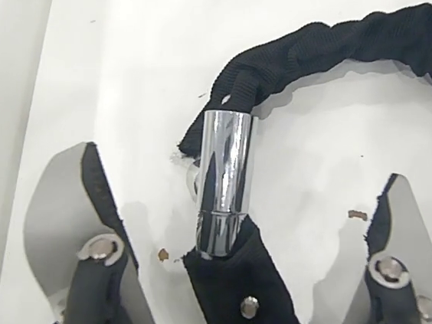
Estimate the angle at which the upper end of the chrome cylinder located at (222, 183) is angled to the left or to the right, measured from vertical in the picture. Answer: Right by 5 deg.
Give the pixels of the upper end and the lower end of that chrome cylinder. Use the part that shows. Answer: (228, 110) and (216, 257)
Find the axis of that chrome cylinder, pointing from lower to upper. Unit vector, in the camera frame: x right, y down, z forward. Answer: (0.08, -1.00, 0.04)
